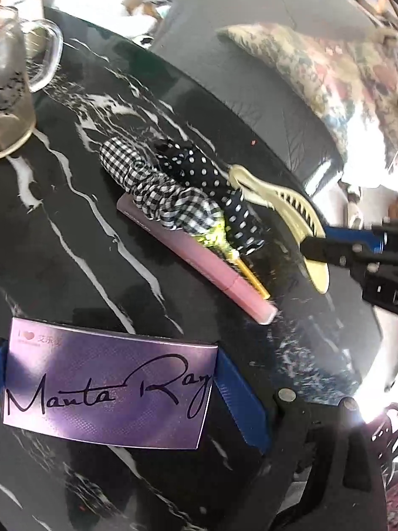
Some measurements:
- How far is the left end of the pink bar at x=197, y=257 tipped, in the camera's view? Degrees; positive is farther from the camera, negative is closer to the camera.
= -7
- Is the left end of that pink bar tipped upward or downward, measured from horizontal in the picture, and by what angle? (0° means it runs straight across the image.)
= Upward by 37 degrees
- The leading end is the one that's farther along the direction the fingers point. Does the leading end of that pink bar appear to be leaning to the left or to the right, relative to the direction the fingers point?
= To the left
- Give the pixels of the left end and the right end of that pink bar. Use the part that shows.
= x=117, y=201 and x=273, y=318
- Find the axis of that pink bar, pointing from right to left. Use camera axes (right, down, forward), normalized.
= [-0.80, -0.59, -0.13]
